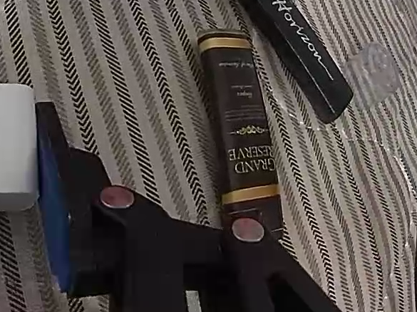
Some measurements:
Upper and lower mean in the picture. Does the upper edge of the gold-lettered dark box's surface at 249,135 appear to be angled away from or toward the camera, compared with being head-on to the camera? away
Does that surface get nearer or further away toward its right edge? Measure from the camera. further away
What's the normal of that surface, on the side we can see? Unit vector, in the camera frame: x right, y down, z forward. [0.50, -0.25, -0.83]
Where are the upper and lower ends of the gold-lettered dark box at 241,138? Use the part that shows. 218,29 and 254,248
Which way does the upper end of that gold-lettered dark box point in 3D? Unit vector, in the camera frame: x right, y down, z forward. [-0.16, -0.97, 0.20]
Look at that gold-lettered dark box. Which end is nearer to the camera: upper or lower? lower
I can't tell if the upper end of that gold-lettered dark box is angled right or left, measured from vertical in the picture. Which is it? left
